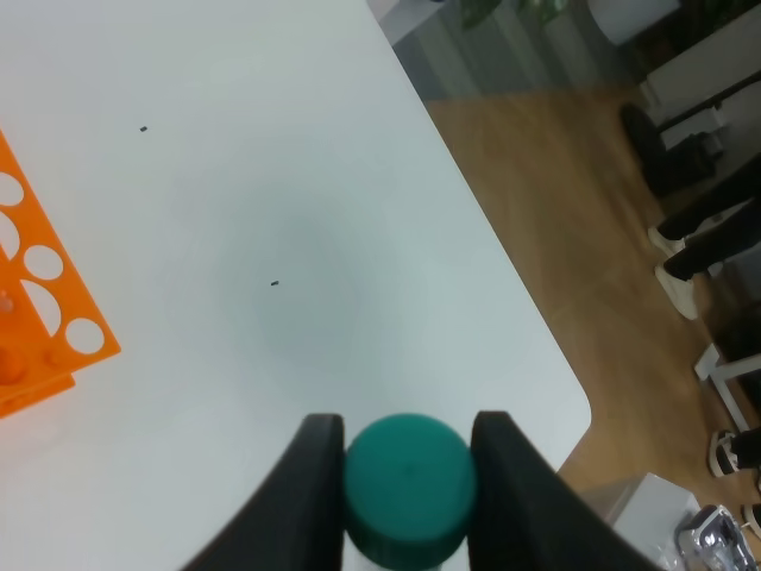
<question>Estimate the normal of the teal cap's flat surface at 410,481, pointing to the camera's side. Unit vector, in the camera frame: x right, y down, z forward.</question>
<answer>x=0.01, y=-0.67, z=-0.74</answer>
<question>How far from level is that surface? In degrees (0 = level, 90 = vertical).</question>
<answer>43°</answer>
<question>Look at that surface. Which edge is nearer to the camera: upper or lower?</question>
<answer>lower</answer>
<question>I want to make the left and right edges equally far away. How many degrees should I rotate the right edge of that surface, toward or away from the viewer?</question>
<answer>turn it toward the viewer by 3°</answer>
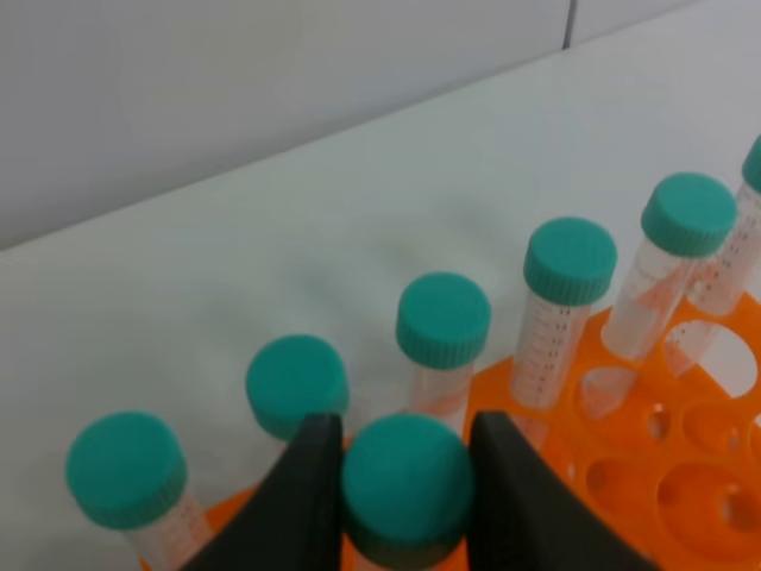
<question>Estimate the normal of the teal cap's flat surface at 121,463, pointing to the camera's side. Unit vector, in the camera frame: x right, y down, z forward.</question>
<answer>x=0.02, y=-0.53, z=-0.85</answer>
